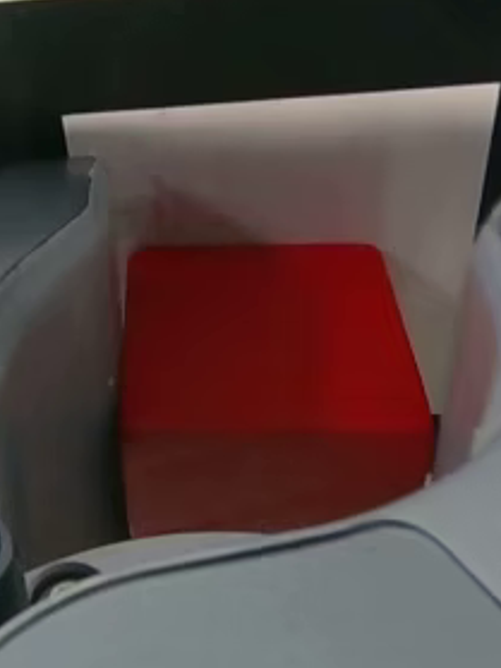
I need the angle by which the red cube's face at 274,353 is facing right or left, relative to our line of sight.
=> right by 3 deg
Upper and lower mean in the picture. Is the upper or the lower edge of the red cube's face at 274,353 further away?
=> the upper edge
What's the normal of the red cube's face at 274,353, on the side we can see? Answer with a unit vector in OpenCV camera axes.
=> (0.02, -0.74, -0.68)
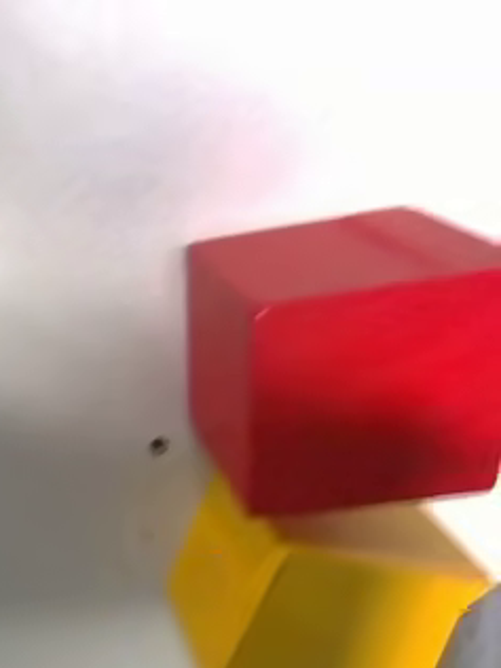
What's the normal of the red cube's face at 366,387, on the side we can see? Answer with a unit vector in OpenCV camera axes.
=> (0.30, 0.37, -0.88)
